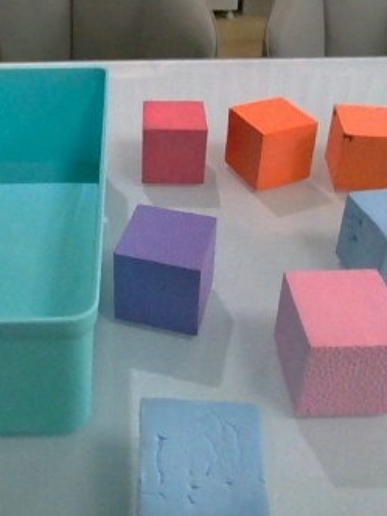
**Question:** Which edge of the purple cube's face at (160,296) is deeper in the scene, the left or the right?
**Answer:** Left.

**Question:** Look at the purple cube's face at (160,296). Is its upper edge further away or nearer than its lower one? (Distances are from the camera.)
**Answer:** Nearer.

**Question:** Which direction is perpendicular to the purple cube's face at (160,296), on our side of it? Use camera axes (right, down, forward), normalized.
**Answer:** [-0.19, 0.65, -0.74]

